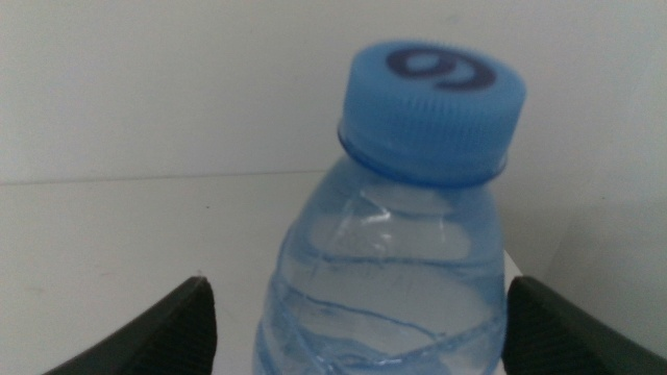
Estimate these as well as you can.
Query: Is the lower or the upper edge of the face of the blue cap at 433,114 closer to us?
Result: Upper.
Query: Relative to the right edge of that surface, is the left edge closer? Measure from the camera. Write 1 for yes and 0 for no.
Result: 1
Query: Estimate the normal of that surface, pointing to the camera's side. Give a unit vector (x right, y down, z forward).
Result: (0.19, 0.61, -0.77)
